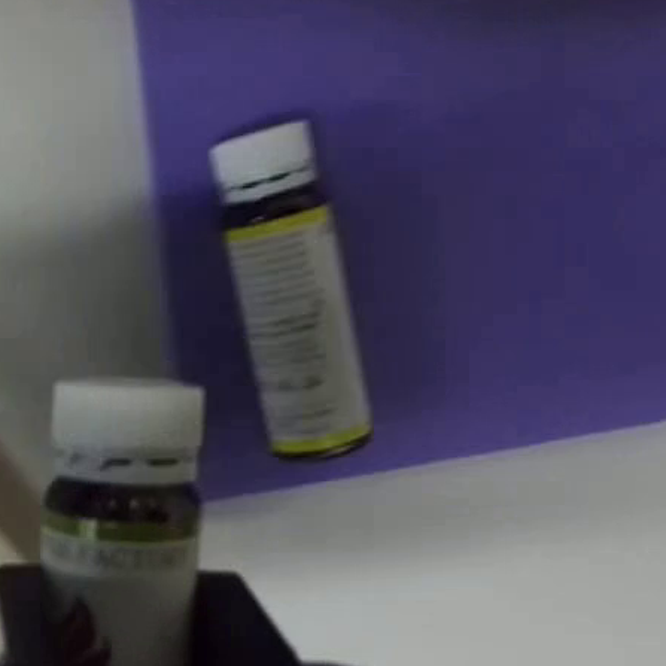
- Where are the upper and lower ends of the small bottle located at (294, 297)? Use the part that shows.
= (264, 129) and (322, 458)
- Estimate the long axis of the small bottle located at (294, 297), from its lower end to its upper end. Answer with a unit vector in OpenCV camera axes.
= [-0.18, -0.97, -0.15]
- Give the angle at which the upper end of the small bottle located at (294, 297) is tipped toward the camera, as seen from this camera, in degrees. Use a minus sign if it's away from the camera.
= 6
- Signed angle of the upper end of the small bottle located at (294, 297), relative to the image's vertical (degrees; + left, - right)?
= 10
